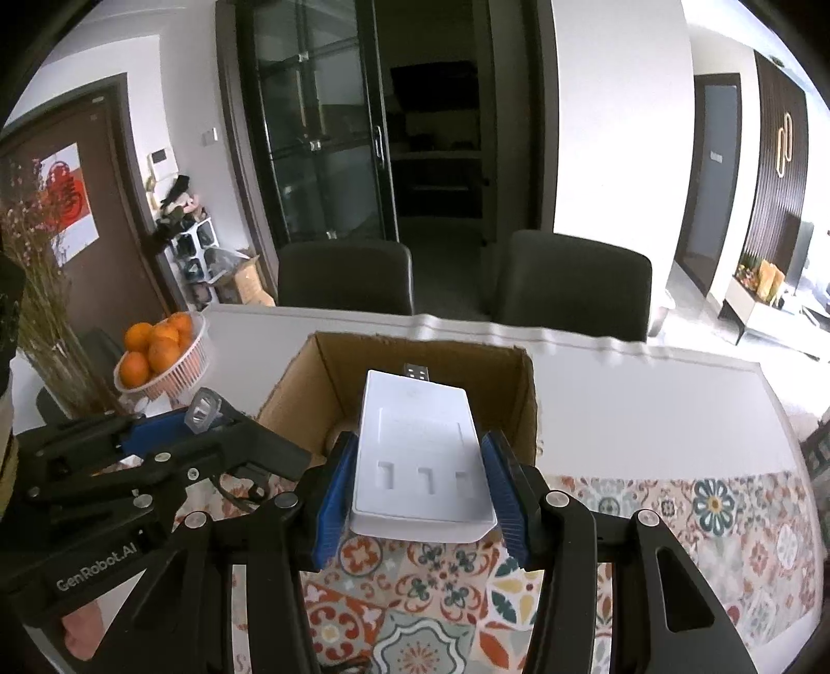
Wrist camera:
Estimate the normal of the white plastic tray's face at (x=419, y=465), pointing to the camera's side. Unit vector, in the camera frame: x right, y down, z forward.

x=0.22, y=-0.79, z=-0.58

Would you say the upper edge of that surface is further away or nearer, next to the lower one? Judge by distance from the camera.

further away

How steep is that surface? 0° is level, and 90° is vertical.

17°

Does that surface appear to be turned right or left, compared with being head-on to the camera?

right

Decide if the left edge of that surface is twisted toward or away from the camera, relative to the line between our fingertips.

toward

